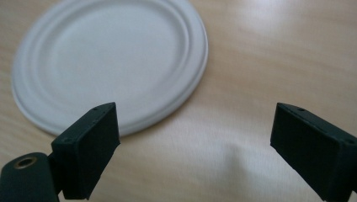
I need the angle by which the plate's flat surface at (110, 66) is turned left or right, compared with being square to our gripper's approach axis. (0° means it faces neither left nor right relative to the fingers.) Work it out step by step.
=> Normal (right, down, forward): [-0.04, -0.41, -0.91]
Fingers: [-0.01, -0.31, 0.95]
Result: 4° left
